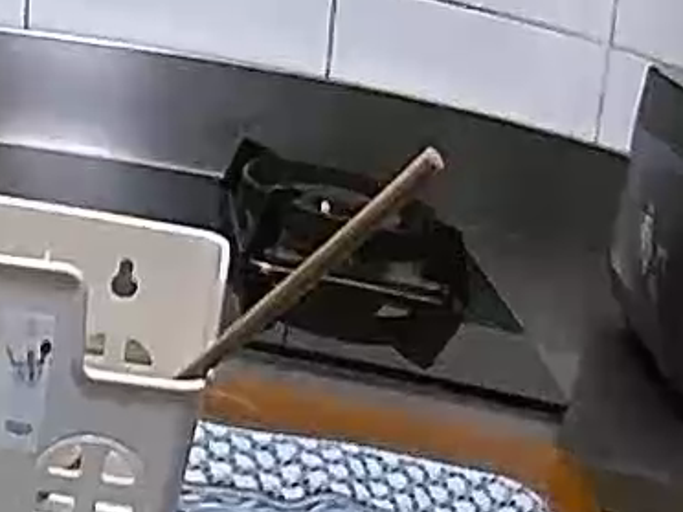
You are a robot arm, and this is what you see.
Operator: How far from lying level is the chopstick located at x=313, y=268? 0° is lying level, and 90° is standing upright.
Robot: 54 degrees.
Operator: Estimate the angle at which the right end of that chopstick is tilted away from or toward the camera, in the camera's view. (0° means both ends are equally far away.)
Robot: 25 degrees toward the camera.
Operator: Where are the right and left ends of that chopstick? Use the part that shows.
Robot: x=440, y=152 and x=181, y=381
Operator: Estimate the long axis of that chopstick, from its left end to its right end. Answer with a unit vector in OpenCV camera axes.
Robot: [0.71, -0.58, -0.39]
